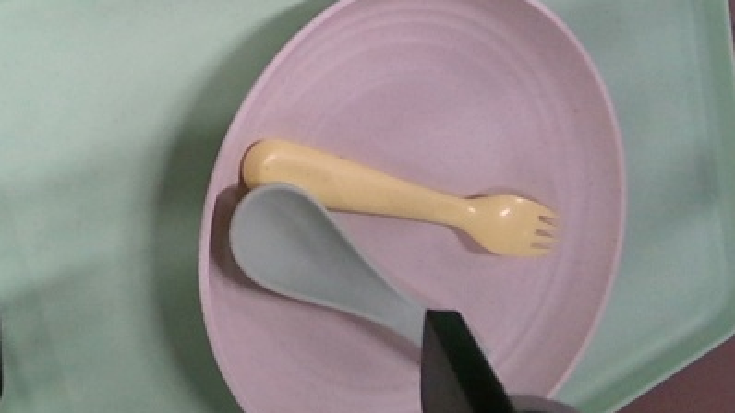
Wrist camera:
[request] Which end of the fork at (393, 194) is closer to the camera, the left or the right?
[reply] the left end
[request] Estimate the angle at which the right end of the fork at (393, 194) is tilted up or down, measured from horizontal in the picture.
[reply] down by 15 deg
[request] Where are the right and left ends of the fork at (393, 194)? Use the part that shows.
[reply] (556, 239) and (244, 154)
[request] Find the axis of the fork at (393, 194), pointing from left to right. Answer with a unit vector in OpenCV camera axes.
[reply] [0.80, 0.20, 0.57]
